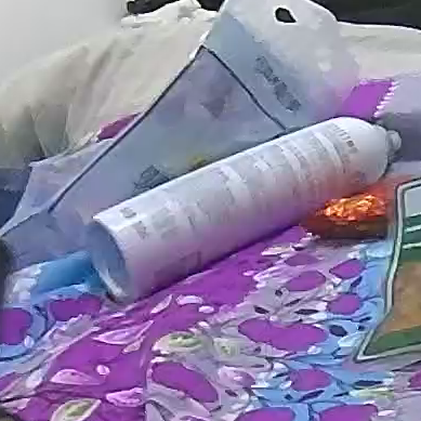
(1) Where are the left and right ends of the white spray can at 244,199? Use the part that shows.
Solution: 97,273 and 397,135
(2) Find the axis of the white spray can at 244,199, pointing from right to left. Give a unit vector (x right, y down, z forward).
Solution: x=-0.81, y=0.37, z=-0.46
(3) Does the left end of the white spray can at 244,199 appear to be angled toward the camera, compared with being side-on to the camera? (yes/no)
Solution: Yes
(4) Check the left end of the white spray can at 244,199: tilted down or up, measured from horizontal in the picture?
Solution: Down
